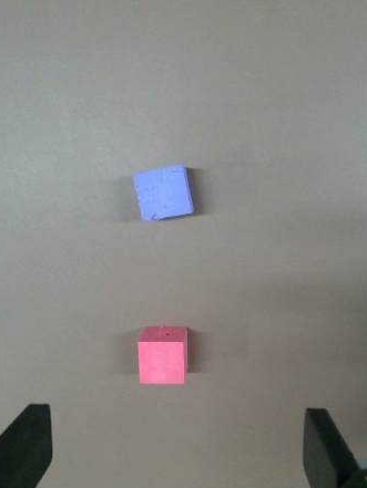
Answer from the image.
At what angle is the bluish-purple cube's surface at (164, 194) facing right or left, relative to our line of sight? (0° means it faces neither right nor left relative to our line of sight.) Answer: 5 degrees left.
